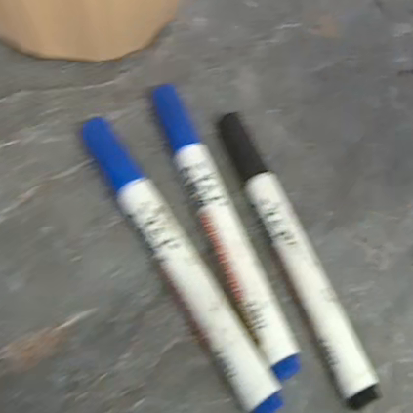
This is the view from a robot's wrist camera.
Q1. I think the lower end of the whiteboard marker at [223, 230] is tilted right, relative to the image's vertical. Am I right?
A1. Yes.

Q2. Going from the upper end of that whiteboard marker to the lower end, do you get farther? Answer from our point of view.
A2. No.

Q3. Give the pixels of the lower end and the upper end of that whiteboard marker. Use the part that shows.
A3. [290, 378] and [159, 86]

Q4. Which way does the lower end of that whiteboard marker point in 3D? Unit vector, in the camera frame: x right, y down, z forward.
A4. [0.39, 0.82, -0.41]

